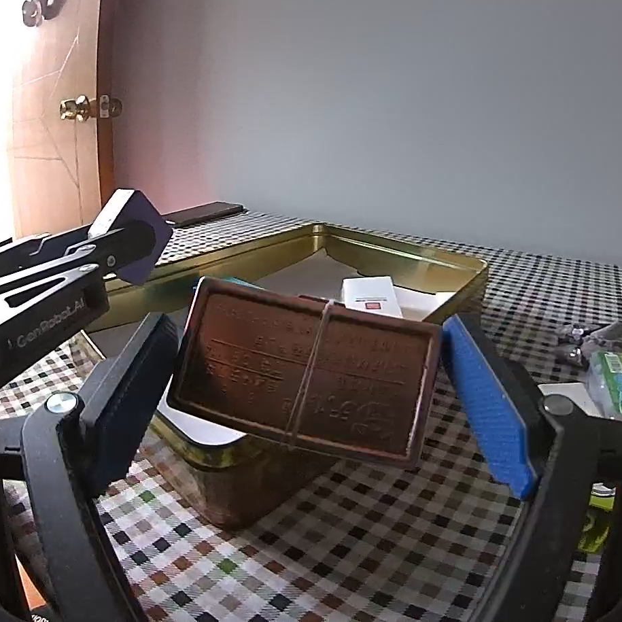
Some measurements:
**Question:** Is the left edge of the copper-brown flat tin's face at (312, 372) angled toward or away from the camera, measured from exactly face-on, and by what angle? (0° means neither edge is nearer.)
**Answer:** 2 deg away

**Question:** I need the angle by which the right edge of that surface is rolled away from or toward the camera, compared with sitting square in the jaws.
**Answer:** 3 deg toward

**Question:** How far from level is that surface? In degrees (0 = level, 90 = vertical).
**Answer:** 49 deg

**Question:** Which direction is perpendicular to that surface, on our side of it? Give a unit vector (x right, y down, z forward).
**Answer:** (-0.04, -0.26, -0.96)

